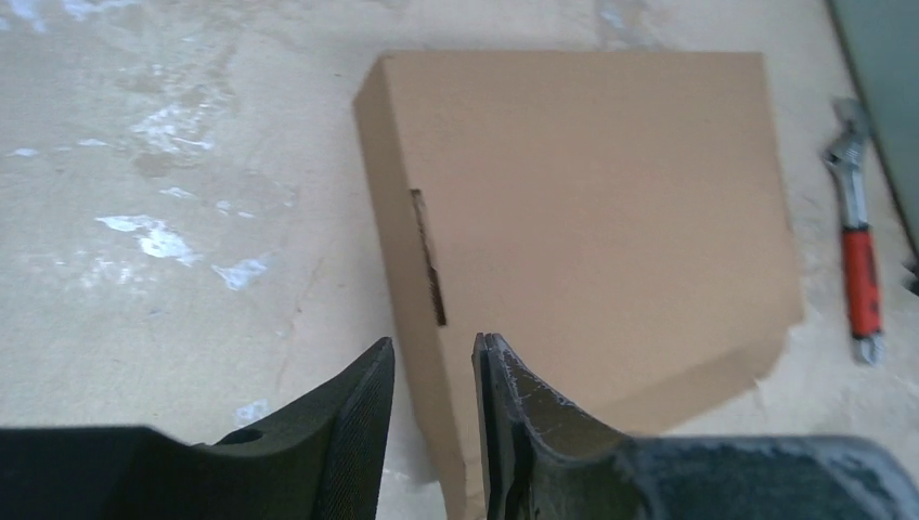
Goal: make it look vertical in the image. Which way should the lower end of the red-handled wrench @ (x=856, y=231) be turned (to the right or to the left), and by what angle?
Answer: turn it 6 degrees left
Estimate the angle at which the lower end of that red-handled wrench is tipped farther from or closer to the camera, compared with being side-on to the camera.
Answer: 2 degrees farther
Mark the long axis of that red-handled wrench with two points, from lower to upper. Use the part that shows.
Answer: (x=869, y=364) and (x=843, y=100)
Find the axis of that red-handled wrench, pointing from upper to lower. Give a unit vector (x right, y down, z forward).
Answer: (0.12, 0.99, 0.01)
